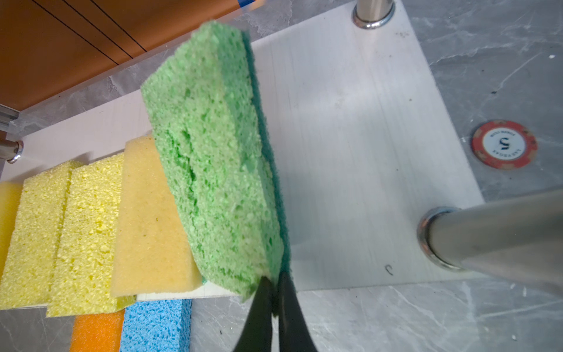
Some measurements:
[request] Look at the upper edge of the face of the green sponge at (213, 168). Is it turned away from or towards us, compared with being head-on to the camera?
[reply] towards
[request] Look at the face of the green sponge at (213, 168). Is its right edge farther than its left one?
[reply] no
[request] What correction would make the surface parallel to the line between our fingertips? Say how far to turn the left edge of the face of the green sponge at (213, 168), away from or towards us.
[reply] turn it towards us by 35 deg
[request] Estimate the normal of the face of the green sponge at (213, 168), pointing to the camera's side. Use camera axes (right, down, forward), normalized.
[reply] (-0.54, 0.29, -0.79)
